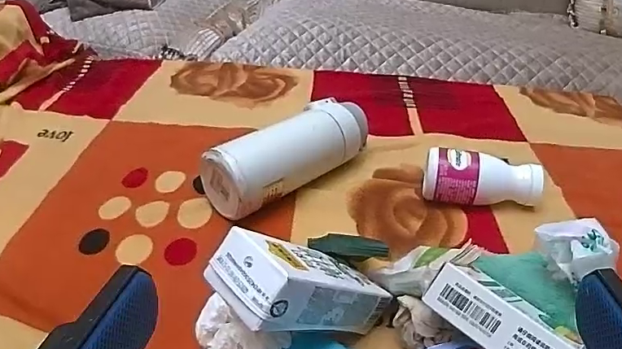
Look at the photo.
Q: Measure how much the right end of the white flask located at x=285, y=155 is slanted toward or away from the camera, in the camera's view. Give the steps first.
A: Ends: right x=365, y=115; left x=205, y=195
Axis, left to right (right, down, forward): x=0.70, y=-0.39, z=0.60
Result: away by 36°
